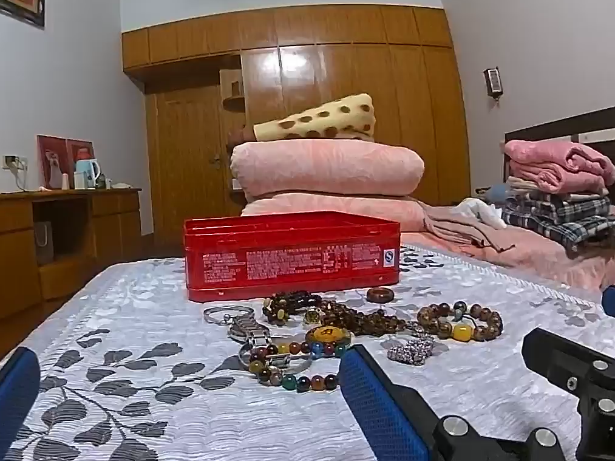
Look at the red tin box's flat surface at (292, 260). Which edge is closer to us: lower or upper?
Upper.
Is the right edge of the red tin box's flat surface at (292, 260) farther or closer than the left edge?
Farther.
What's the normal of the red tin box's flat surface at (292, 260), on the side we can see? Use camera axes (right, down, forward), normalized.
(0.32, 0.09, -0.94)
